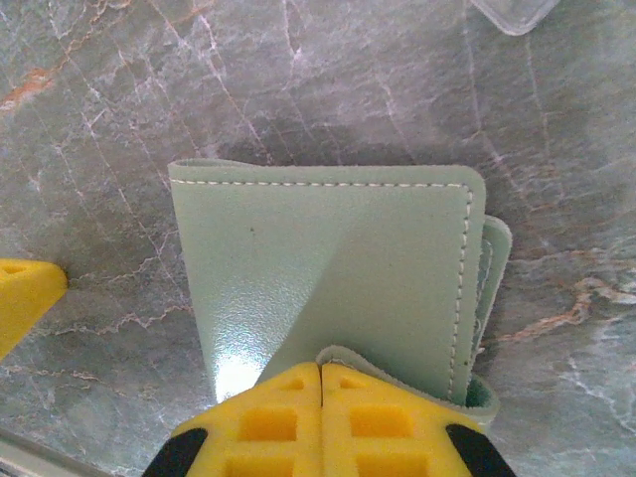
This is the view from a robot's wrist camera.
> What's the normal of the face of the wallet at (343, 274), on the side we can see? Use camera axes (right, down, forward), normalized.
[-0.31, 0.38, -0.87]
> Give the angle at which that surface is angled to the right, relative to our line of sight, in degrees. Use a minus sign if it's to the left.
-17
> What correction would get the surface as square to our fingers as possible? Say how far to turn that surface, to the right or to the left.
Turn it right by 17 deg
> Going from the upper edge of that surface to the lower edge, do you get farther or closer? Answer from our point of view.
Farther
